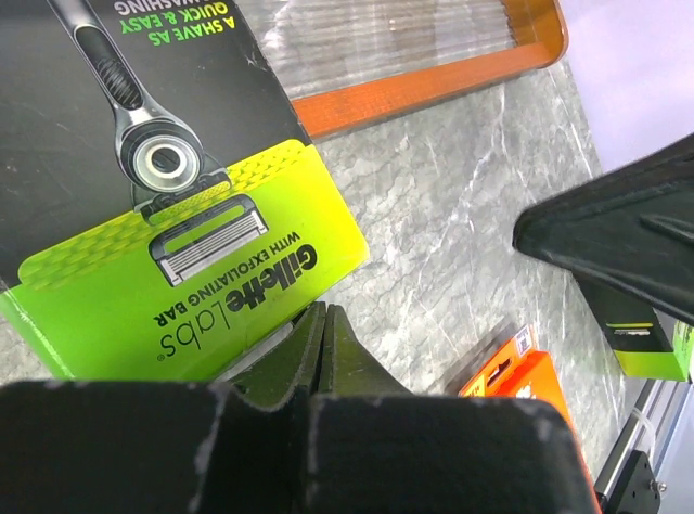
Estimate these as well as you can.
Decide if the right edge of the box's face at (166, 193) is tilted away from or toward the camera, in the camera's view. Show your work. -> Normal (right, down, forward): (0.55, -0.14, -0.82)
Result: Away from the camera.
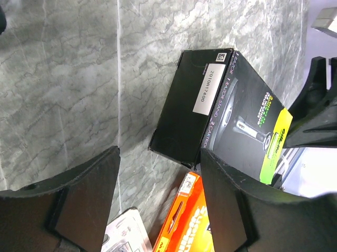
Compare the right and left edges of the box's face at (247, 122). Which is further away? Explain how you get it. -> Normal (right, down, forward): (0.66, 0.22, -0.72)
Result: The right edge.
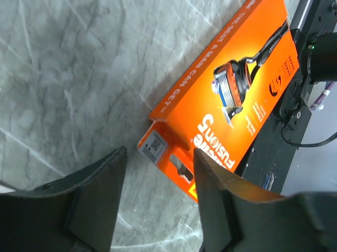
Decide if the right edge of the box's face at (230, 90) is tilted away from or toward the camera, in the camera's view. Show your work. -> Normal (right, down, forward): (0.57, 0.16, -0.80)
Result: Away from the camera.
